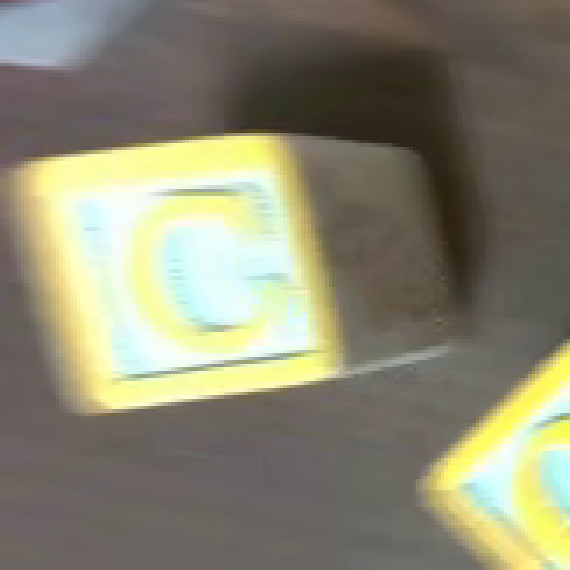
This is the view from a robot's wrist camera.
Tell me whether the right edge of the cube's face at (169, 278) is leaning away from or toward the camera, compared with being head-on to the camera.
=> toward
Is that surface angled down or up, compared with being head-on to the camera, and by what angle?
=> 5 deg down
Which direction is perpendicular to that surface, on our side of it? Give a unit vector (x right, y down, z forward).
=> x=-0.54, y=0.07, z=-0.84
